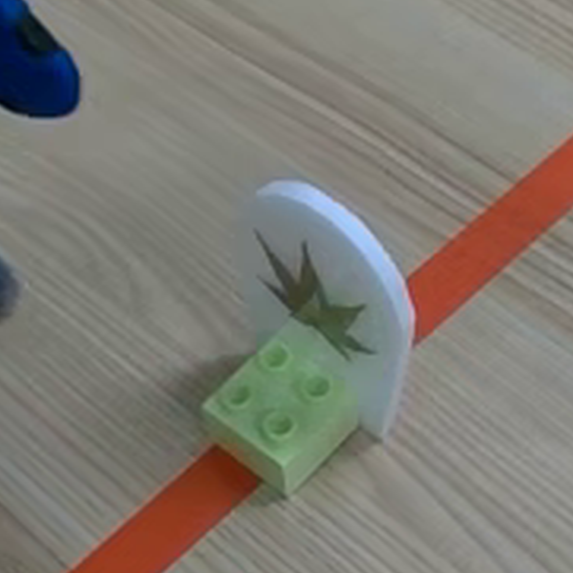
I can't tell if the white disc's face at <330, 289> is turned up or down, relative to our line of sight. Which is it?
down
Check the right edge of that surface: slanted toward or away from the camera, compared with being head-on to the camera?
toward
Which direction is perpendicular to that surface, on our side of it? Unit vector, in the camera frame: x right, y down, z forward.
[-0.62, 0.65, -0.45]
